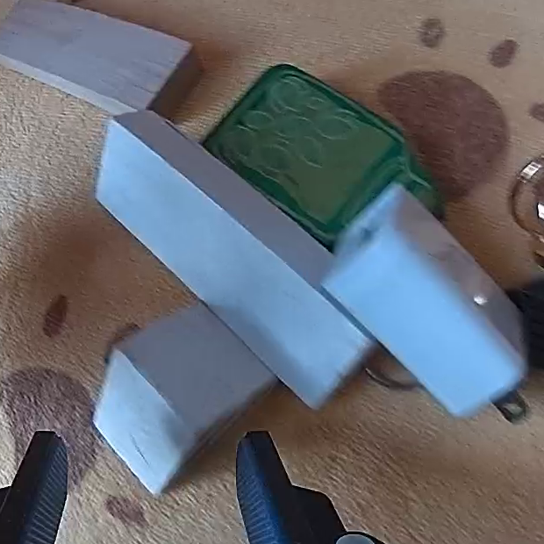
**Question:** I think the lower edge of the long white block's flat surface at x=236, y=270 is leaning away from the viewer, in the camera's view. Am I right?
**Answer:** yes

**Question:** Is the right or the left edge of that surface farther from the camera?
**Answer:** left

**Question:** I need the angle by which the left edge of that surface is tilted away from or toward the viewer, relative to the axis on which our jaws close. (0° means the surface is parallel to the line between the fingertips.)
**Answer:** 46° away

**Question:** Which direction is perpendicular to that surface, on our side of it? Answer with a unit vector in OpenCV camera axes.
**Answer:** [-0.58, 0.34, -0.74]

